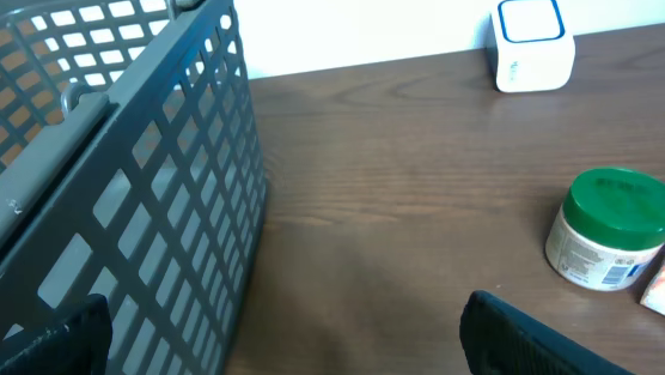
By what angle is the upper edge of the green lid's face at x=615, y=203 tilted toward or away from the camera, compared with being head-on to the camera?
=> 42° away.
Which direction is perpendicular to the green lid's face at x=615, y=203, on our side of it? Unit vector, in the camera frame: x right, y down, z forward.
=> x=-0.16, y=-0.66, z=-0.74
